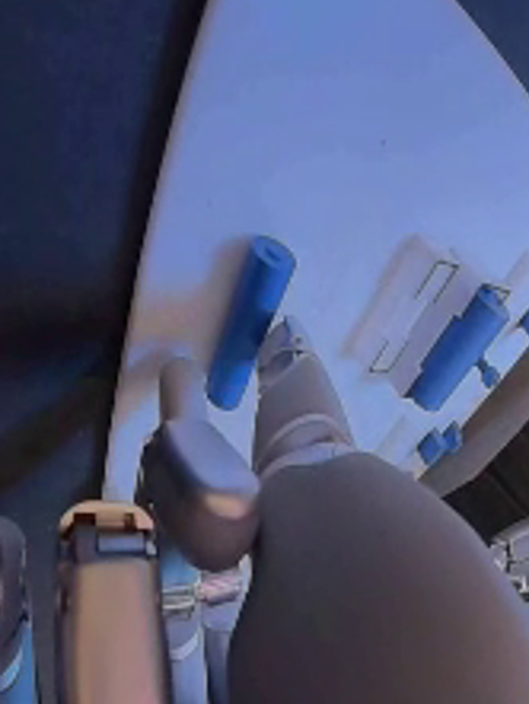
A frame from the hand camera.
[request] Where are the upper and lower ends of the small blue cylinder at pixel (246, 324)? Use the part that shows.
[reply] (279, 243) and (215, 406)
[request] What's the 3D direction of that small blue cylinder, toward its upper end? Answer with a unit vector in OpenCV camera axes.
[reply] [0.39, -0.72, -0.57]
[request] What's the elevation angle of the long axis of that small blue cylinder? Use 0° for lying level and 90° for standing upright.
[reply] 0°
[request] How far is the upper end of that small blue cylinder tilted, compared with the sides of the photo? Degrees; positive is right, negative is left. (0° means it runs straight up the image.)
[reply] 21
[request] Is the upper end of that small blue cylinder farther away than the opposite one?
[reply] no
